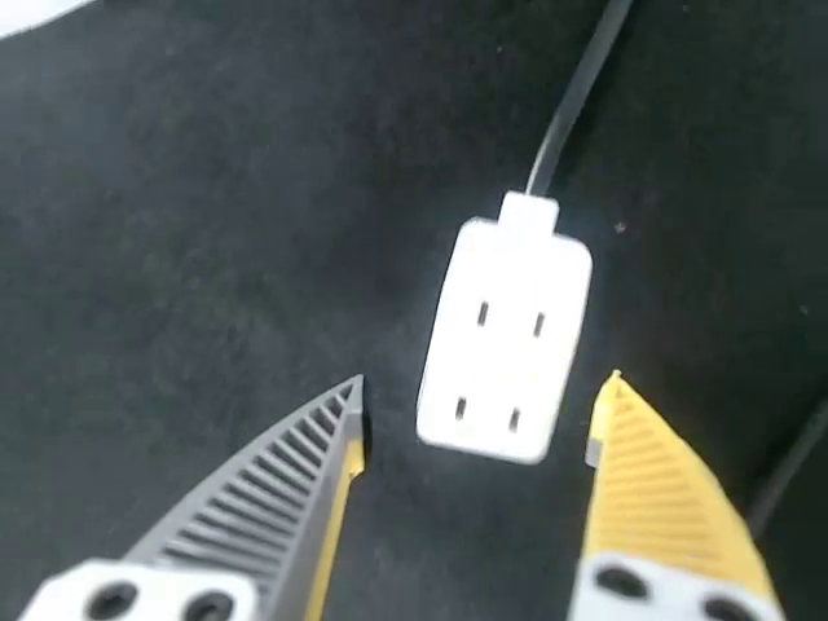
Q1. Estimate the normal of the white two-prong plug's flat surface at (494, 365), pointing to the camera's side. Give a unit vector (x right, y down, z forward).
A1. [-0.06, 0.19, -0.98]

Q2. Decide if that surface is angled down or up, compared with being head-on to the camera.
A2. down

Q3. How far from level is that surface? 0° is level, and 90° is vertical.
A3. 3 degrees

